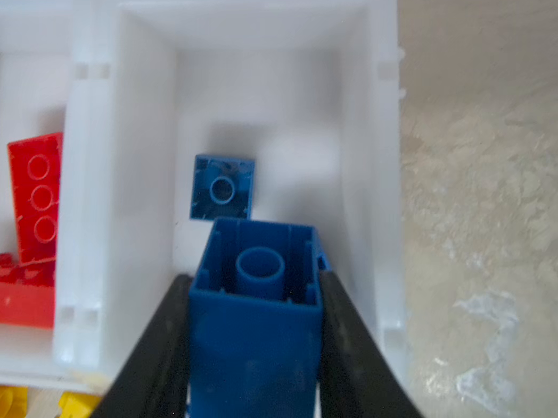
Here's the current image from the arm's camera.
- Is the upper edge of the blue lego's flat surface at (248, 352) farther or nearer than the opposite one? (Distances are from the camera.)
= Nearer.
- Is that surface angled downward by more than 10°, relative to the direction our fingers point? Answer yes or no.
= No.
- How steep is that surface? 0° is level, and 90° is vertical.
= 10°.
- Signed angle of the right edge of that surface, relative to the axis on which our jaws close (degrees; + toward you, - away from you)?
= 3
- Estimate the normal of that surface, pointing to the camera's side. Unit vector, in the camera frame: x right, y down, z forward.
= x=0.01, y=0.35, z=-0.94
